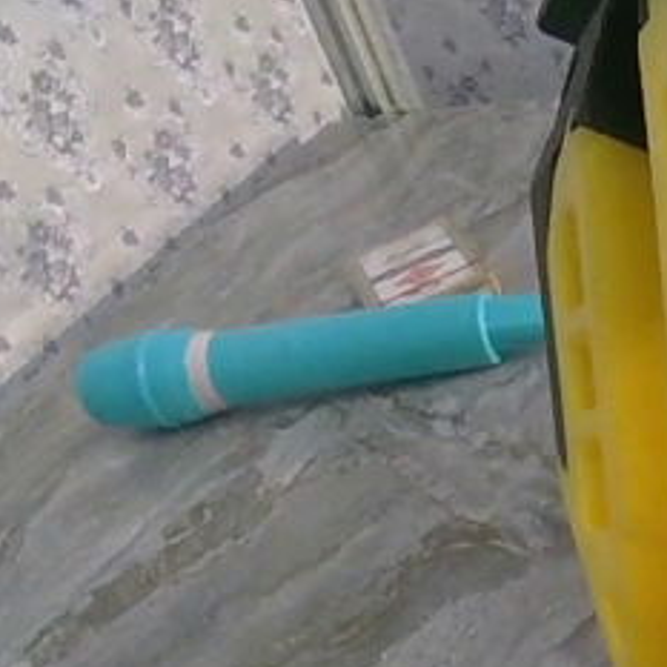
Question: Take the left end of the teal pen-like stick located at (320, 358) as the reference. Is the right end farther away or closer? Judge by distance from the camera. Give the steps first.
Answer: Ends: right (543, 321); left (79, 397)
Axis, left to right (right, down, forward): x=0.91, y=-0.17, z=-0.38
Result: Closer

